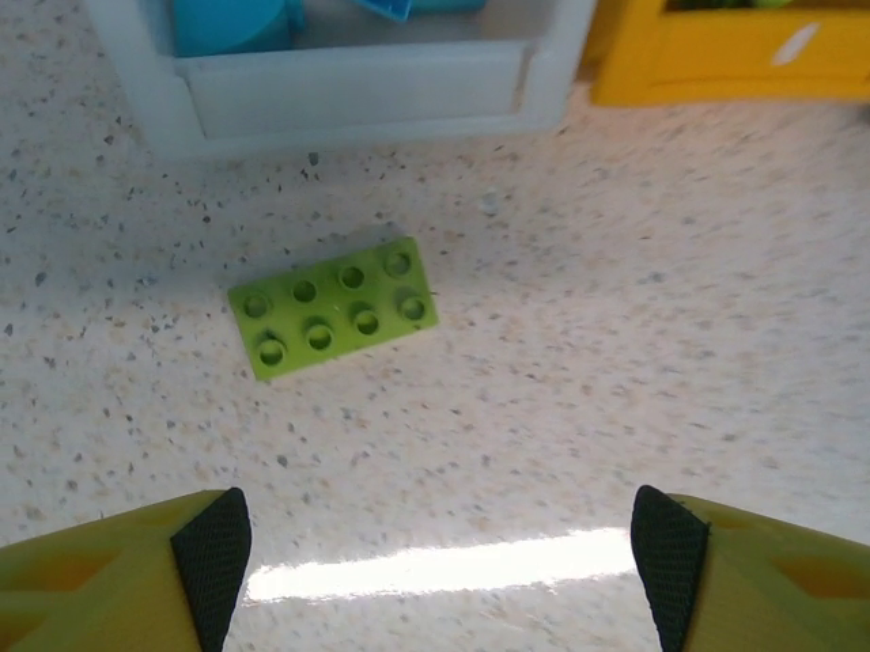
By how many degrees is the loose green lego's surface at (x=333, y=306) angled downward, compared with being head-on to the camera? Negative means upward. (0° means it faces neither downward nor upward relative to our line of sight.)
0
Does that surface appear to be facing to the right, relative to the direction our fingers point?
Yes.
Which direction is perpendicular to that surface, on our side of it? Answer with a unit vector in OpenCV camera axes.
[0.19, 0.04, -0.98]
